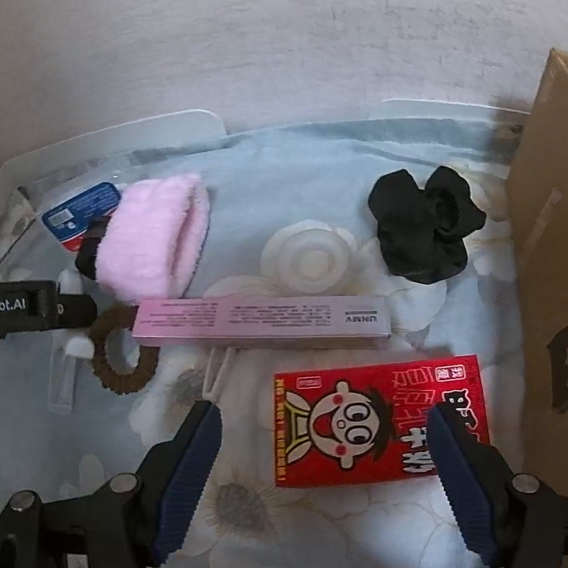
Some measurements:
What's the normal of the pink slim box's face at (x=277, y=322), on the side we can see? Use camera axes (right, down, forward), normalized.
x=-0.14, y=-0.45, z=-0.88

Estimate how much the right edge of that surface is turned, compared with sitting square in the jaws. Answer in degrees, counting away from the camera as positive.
-3

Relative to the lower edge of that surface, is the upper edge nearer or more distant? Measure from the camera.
more distant

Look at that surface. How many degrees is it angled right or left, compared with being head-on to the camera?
10 deg left

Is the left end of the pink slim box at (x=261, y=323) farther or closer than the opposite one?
farther

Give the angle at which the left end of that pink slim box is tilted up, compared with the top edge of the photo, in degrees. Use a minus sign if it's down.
0

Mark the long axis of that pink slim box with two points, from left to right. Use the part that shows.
(x=132, y=323) and (x=390, y=322)

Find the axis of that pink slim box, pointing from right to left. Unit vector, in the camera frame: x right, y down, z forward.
x=-0.99, y=0.02, z=0.14

